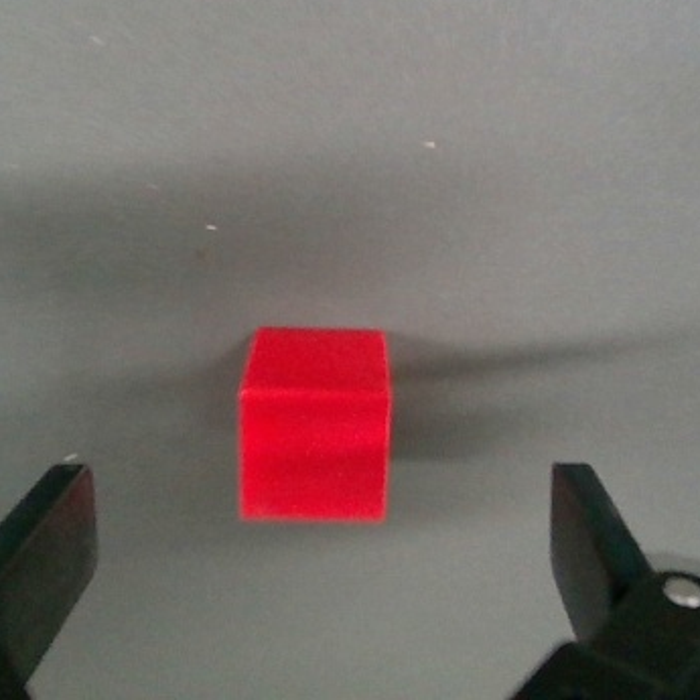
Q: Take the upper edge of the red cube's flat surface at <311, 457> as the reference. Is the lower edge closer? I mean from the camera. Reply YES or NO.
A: NO
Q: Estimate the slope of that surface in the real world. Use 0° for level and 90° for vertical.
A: 2 degrees
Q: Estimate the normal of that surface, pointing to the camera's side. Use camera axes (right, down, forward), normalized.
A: [0.01, 0.38, -0.92]
